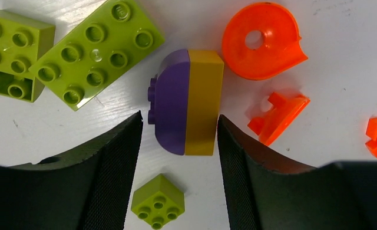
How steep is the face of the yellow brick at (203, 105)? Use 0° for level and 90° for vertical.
2 deg
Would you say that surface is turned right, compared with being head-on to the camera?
Yes
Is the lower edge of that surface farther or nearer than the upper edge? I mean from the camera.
Farther
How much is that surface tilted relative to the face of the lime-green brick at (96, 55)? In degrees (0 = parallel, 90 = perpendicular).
4 deg
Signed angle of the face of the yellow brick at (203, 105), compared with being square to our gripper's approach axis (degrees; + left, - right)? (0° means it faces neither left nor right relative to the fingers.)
-5
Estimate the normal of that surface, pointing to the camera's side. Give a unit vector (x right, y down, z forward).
(0.07, 0.45, -0.89)
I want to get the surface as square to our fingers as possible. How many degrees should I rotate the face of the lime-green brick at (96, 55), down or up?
Turn it 26 deg down
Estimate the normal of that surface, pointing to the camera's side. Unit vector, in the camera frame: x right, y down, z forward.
(0.11, 0.51, -0.86)
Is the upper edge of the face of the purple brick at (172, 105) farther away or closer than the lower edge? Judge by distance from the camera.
Closer
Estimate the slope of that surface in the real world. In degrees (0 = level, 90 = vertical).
2 deg
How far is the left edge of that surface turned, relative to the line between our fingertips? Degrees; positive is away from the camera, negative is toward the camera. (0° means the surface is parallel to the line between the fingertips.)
-3
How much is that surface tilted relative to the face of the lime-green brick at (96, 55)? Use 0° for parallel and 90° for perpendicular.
5 deg
